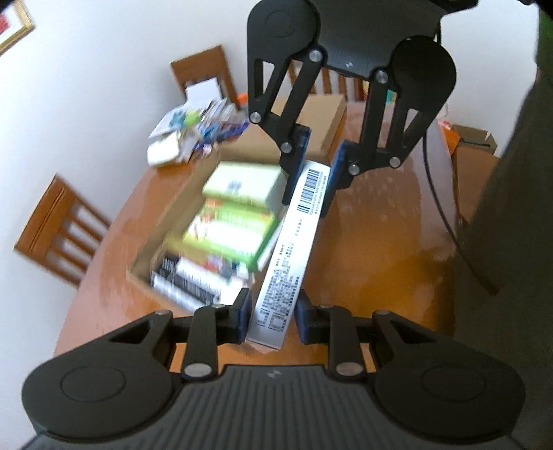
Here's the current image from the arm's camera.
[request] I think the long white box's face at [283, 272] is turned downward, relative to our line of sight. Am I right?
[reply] No.
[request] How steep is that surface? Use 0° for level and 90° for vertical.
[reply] 24 deg.
